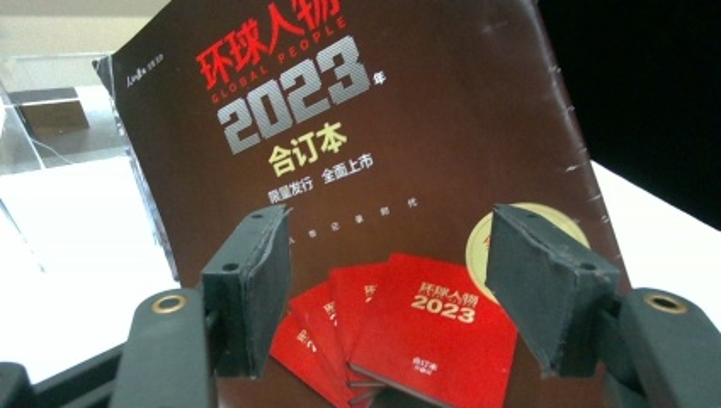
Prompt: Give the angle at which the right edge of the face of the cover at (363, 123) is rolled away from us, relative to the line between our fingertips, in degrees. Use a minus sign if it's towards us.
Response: -21

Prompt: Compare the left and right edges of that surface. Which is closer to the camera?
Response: right

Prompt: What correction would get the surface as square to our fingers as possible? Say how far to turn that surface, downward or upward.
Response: turn it down by 5 degrees

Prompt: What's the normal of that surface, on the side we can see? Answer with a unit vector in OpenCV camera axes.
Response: [-0.36, 0.20, -0.91]

